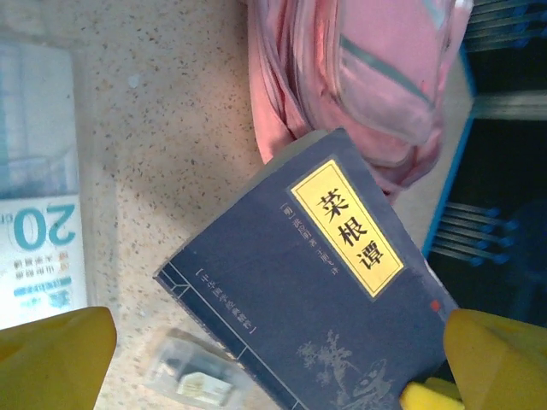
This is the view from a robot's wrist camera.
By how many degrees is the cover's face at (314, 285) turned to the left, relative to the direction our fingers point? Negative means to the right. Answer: -21
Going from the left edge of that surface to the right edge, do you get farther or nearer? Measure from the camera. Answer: Farther
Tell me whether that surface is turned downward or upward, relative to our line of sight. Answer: Down
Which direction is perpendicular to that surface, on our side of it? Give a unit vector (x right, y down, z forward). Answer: (0.32, 0.11, -0.94)
